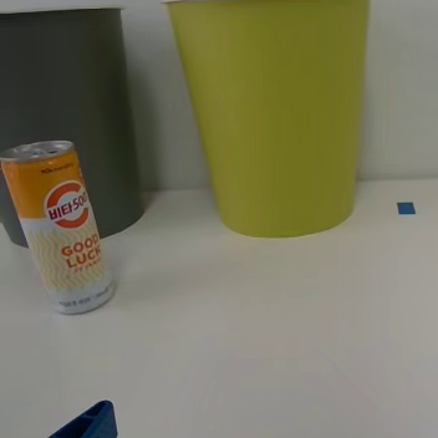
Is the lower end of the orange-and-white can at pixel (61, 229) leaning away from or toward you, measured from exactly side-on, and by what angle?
Away by 21 degrees.
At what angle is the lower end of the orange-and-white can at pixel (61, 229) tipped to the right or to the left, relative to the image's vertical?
Right by 18 degrees.
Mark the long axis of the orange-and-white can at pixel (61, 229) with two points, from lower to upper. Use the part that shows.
(88, 310) and (33, 143)
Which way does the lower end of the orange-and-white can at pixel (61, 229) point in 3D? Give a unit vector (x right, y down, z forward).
x=0.13, y=0.92, z=0.38
